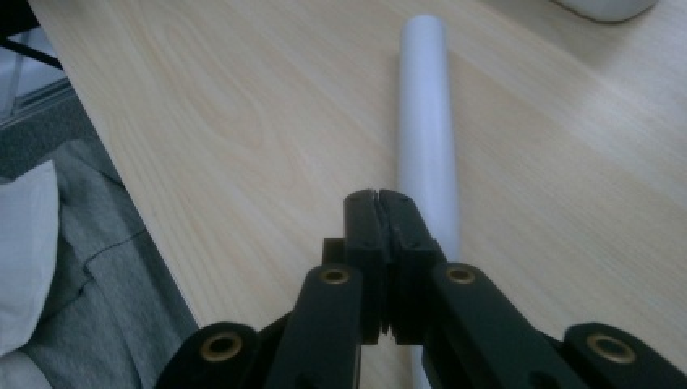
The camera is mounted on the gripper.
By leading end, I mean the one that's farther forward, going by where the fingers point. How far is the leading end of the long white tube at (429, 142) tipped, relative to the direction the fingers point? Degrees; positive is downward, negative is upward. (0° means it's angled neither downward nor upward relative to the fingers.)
-48
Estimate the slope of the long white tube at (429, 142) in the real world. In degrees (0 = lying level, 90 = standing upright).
5 deg
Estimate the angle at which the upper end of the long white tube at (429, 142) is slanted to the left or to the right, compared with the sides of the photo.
6 deg to the left
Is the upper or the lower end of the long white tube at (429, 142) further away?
the upper end
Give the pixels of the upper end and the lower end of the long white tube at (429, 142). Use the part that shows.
(415, 16) and (442, 260)
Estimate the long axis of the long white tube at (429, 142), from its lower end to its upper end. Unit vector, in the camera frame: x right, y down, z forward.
x=0.01, y=-0.91, z=0.41
